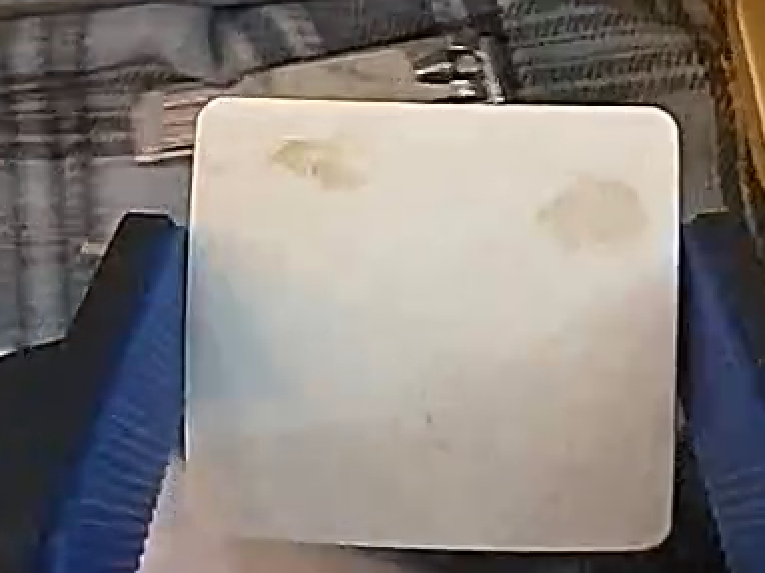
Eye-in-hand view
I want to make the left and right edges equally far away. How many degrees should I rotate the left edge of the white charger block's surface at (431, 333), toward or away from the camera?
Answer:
Turn it 4° toward the camera
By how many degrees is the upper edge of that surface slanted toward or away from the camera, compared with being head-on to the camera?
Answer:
3° toward
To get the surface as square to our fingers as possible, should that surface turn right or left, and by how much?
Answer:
Turn it 6° right
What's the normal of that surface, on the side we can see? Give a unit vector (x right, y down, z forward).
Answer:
x=-0.11, y=0.01, z=-0.99
